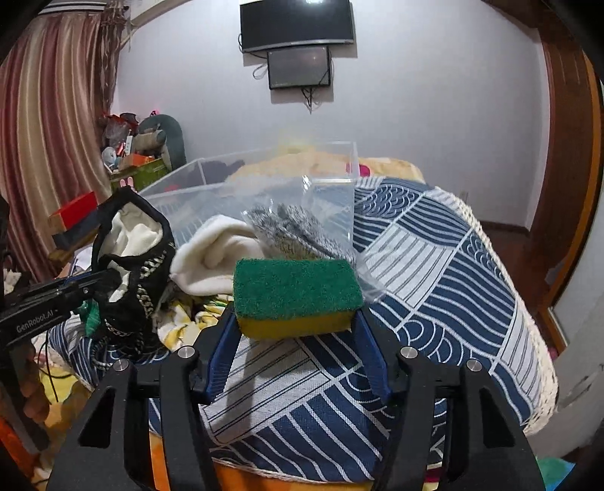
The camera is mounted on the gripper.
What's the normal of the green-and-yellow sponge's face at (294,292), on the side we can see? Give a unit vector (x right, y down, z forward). x=0.09, y=-0.68, z=-0.72
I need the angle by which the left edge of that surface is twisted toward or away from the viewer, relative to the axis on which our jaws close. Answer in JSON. {"direction": "toward", "degrees": 4}
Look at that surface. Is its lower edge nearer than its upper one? Yes
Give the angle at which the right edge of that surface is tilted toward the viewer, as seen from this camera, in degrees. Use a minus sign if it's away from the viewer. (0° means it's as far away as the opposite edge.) -4
